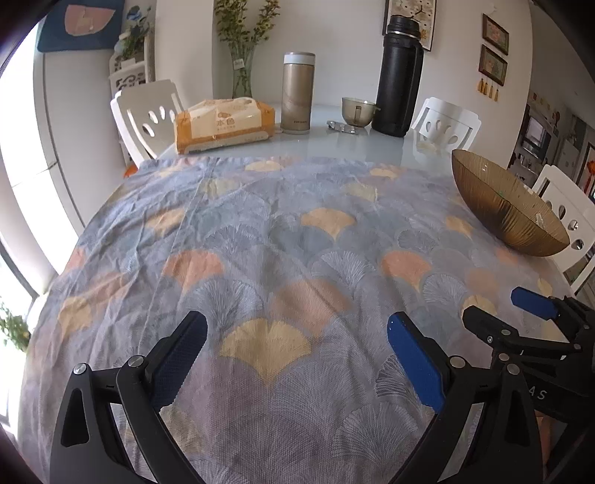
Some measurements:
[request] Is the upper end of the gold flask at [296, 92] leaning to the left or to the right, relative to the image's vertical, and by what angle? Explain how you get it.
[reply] Ends: upper [298, 51]; lower [295, 134]
Result: To the right by 2°
